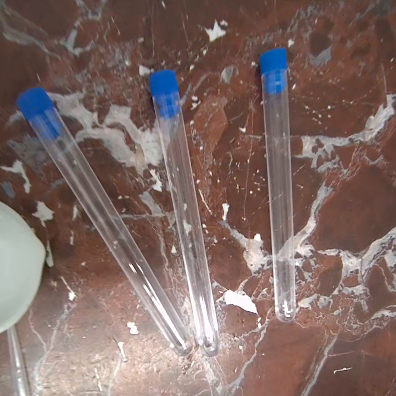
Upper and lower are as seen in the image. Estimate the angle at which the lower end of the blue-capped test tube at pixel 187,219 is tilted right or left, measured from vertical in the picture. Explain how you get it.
Ends: lower 210,355; upper 162,70
Result: Right by 9°
